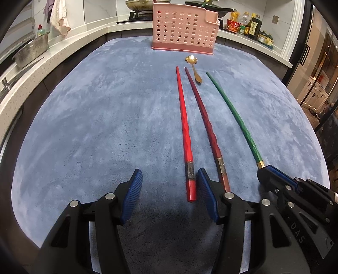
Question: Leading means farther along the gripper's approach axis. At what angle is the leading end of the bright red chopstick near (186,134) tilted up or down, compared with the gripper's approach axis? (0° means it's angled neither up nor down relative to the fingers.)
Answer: 42° up

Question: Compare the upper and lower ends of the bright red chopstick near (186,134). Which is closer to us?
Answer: the lower end

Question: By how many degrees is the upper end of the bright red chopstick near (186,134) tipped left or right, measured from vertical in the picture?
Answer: 6° left

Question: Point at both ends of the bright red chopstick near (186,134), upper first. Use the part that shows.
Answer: (176,66) and (192,202)

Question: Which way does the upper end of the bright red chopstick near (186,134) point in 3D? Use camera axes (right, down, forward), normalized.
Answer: x=-0.02, y=-0.84, z=0.54

